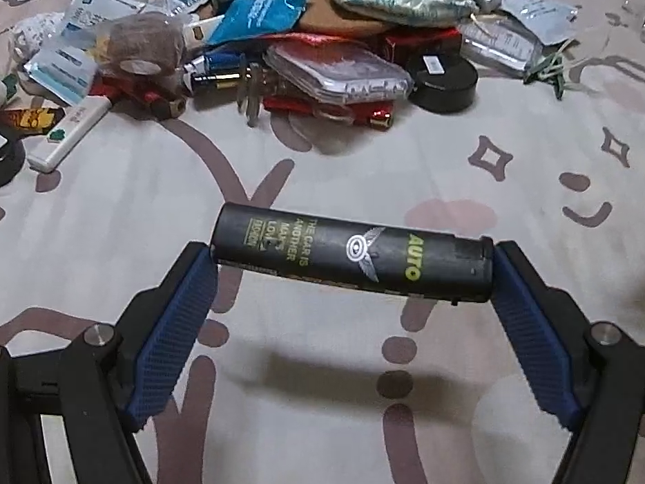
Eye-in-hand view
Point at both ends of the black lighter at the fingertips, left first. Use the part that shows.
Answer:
[212, 229] and [493, 273]
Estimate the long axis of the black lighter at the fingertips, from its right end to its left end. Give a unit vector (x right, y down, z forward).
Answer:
[-0.98, -0.16, 0.12]
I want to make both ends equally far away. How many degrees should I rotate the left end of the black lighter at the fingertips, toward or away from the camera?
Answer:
turn it toward the camera by 3°
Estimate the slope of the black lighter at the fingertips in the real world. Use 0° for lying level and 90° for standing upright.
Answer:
2°
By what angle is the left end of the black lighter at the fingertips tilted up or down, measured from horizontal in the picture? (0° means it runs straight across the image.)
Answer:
up by 9°
